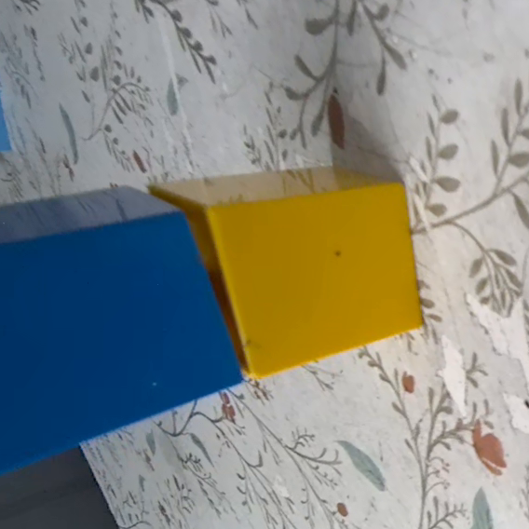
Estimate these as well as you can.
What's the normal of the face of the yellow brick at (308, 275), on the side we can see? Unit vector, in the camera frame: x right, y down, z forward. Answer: [0.31, 0.19, -0.93]
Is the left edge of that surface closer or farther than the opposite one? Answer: Closer
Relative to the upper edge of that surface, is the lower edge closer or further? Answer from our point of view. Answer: Further
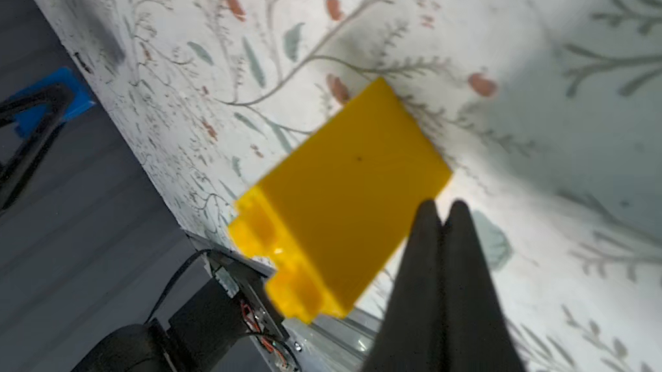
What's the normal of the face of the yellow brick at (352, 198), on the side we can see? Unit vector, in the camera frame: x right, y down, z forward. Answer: [0.29, -0.14, -0.95]
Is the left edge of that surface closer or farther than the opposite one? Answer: Closer
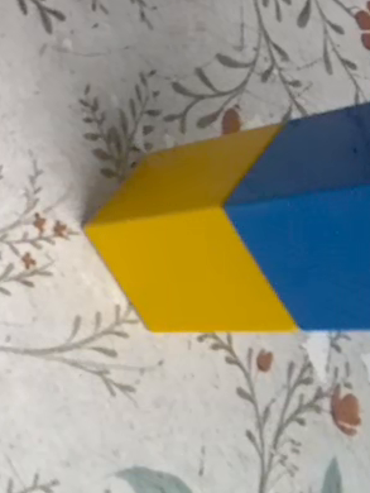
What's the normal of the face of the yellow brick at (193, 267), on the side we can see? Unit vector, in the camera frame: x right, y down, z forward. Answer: [-0.38, 0.61, -0.69]
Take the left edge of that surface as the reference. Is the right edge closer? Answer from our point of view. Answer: Yes
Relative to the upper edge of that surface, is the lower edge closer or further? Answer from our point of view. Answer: Further
